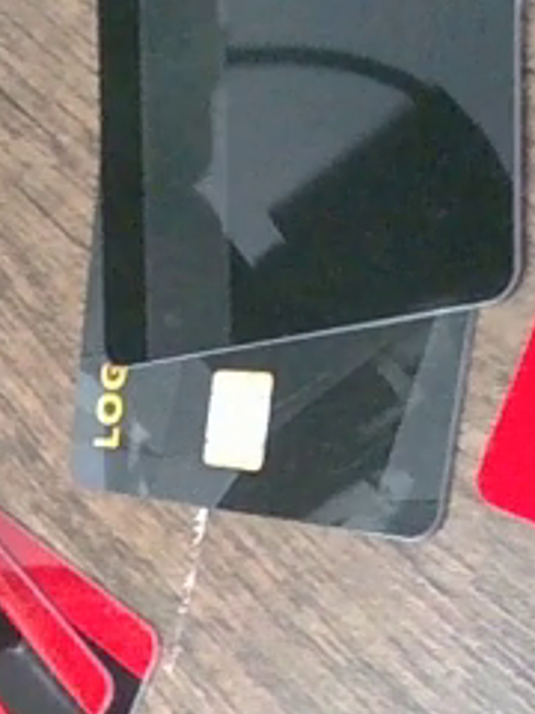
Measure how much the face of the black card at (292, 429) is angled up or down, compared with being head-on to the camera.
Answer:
5 degrees up.
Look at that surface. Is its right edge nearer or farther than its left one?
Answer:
Nearer.
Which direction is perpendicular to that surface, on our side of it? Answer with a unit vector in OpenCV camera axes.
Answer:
(-0.58, -0.12, -0.80)
